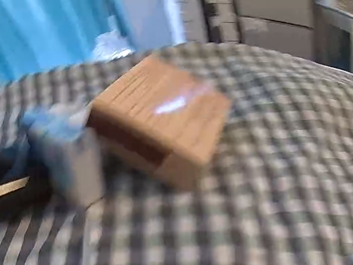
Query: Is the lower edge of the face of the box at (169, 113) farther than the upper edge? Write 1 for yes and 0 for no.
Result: 0
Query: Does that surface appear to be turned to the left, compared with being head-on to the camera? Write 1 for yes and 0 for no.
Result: 0
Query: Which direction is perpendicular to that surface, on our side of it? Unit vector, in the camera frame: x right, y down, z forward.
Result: [0.44, -0.60, -0.66]
